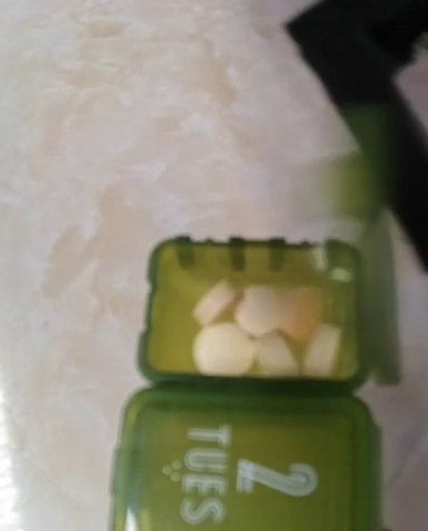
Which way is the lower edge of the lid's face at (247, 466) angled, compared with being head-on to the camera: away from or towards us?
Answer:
towards
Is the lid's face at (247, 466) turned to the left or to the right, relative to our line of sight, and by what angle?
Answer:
1° left
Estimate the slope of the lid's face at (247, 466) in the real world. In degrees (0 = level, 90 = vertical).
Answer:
3°
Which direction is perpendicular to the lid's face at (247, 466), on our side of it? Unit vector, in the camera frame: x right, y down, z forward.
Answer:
[-0.07, -0.48, -0.88]
